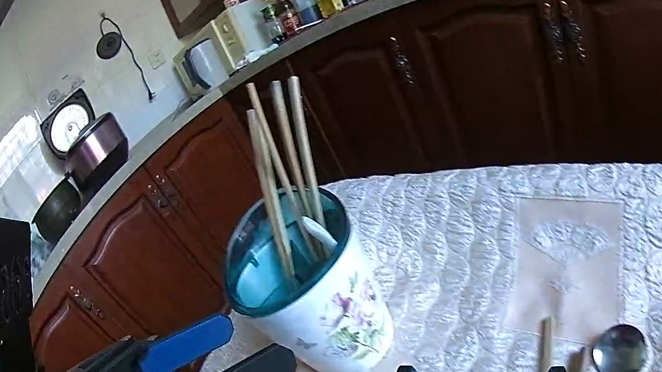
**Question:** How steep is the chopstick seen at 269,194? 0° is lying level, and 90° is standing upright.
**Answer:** 59°

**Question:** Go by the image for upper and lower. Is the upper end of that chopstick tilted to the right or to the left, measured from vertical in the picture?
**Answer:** to the left

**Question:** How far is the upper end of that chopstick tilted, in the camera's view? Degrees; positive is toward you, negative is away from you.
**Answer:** -6

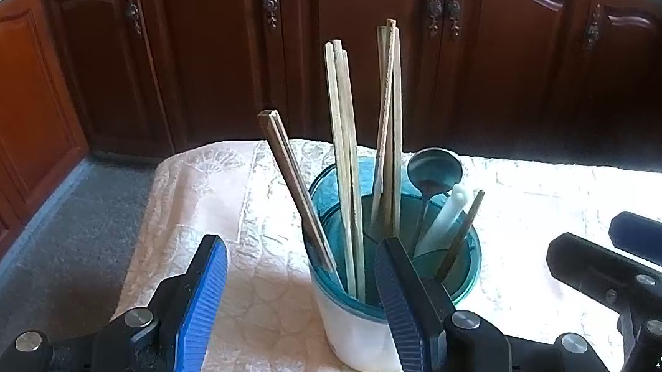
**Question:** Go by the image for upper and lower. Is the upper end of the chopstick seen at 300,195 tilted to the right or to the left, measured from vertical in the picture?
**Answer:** to the left

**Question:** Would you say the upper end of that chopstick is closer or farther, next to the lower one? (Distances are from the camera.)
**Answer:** closer

